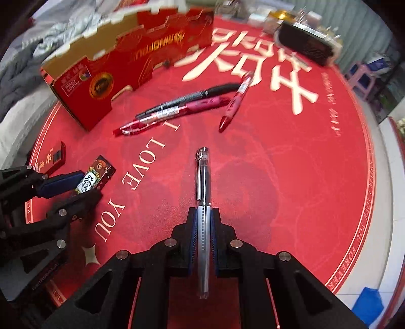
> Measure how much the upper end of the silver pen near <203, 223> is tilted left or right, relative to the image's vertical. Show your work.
Ends: upper <203, 147>; lower <204, 298>
Result: 0 degrees
